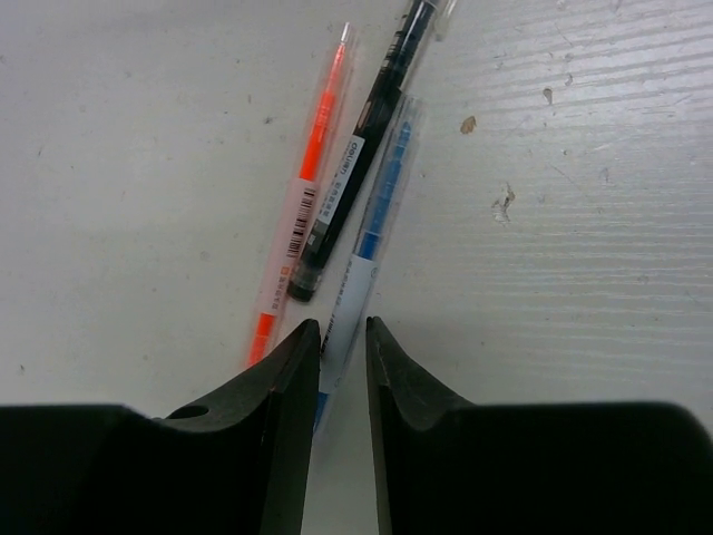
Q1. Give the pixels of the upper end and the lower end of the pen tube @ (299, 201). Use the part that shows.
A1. (351, 24) and (251, 365)

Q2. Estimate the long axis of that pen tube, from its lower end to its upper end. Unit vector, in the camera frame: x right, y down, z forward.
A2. x=0.30, y=-0.95, z=-0.13

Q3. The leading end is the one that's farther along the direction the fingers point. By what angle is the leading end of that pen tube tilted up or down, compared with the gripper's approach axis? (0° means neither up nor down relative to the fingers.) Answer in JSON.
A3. {"direction": "up", "degrees": 48}

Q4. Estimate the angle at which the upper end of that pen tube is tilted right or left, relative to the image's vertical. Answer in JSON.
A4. {"direction": "right", "degrees": 16}

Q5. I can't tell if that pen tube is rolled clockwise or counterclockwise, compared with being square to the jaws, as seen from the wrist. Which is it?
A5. Clockwise.

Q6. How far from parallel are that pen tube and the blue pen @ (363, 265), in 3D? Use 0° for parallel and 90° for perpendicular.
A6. 2°.

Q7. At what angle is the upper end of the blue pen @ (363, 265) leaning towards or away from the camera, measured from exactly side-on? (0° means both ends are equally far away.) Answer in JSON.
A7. {"direction": "towards", "degrees": 11}

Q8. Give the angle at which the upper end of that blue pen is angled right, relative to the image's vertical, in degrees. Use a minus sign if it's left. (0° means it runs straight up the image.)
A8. 17

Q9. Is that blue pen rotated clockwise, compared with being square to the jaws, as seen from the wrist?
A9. Yes.

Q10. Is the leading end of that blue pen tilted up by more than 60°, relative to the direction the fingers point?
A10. No.

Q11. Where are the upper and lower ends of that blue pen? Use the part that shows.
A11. (415, 98) and (312, 430)

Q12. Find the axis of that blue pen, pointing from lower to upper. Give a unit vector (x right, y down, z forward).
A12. x=0.29, y=-0.94, z=-0.17

